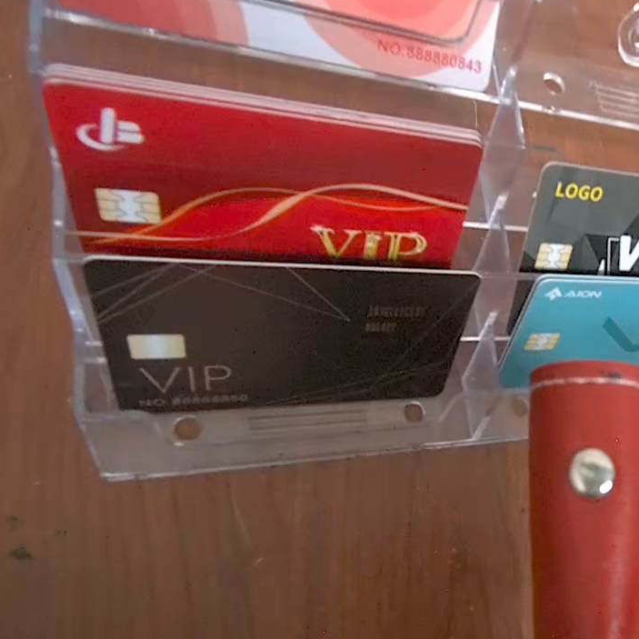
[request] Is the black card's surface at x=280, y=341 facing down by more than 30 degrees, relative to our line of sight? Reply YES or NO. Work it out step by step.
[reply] Normal (right, down, forward): [0.08, 0.76, -0.65]
Result: YES
